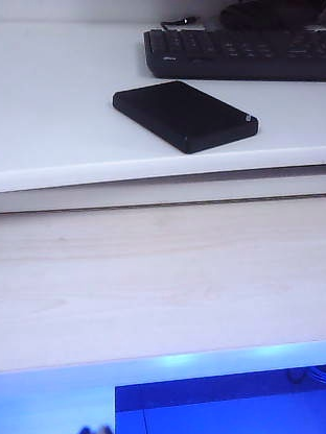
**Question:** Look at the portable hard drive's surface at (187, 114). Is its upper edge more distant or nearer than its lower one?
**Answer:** More distant.

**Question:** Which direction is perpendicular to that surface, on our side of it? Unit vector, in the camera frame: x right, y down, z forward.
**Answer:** (0.04, -0.83, -0.56)

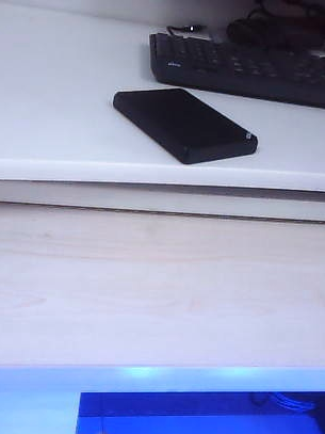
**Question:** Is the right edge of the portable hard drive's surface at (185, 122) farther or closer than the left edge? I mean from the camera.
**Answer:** Farther.

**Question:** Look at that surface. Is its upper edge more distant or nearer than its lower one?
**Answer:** More distant.

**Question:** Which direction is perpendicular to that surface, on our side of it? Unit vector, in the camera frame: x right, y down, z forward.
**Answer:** (0.17, -0.82, -0.54)

